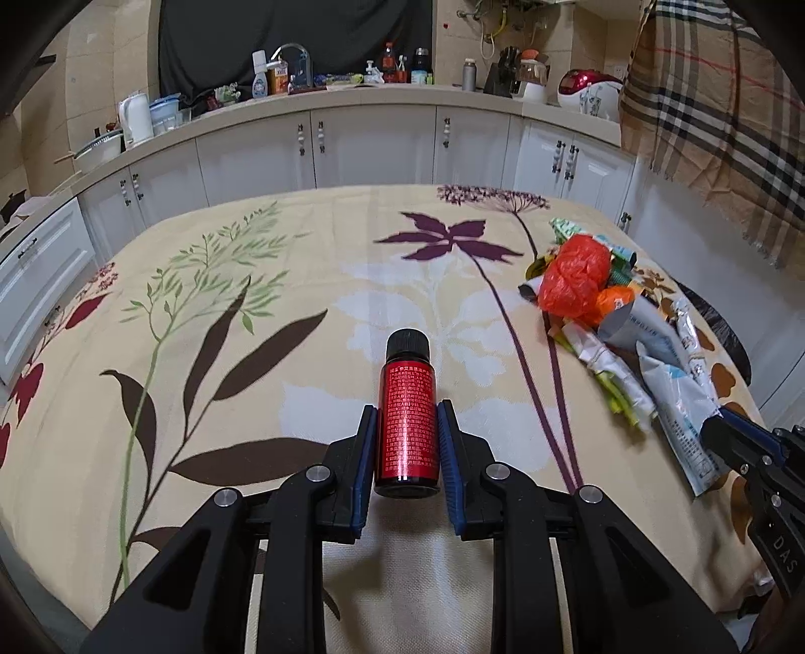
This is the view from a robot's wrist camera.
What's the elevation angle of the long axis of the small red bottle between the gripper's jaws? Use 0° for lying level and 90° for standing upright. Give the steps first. Ends: lower (407, 497); upper (405, 328)
Axis, upper to lower (right, down, forward): x=0.00, y=0.68, z=-0.73
Up: x=0.02, y=-0.74, z=-0.68
Result: 0 degrees
